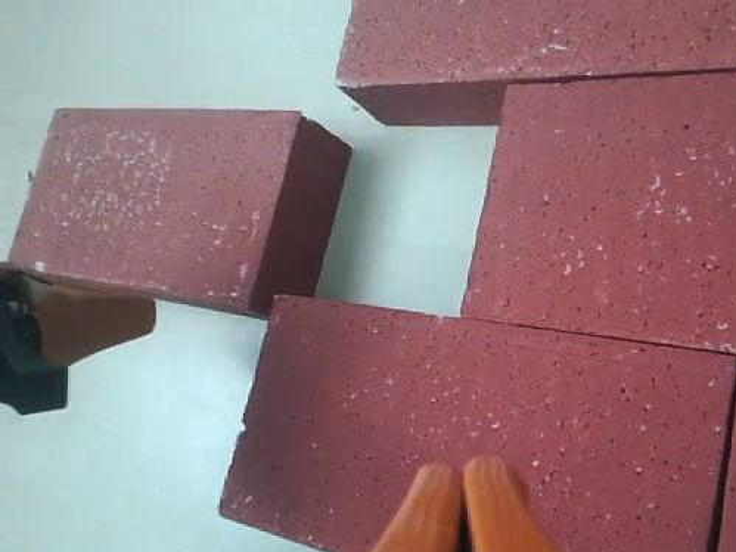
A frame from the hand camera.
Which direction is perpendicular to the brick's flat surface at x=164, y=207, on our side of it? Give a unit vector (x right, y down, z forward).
[-0.56, -0.29, -0.78]

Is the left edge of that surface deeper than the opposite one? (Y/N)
Y

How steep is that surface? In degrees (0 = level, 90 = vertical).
1 degree

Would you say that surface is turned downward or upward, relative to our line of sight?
Upward

